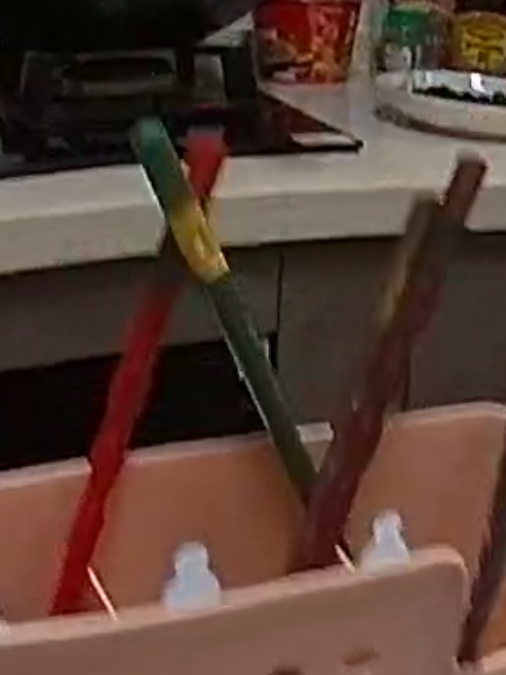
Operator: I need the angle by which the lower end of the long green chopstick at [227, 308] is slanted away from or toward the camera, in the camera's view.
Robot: away from the camera by 27°
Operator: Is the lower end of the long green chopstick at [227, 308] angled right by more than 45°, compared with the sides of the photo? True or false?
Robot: false
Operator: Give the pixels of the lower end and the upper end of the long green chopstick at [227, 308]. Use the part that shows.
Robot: [314, 499] and [141, 119]
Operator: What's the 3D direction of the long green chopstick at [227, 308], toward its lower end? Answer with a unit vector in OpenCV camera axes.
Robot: x=0.36, y=0.81, z=0.47
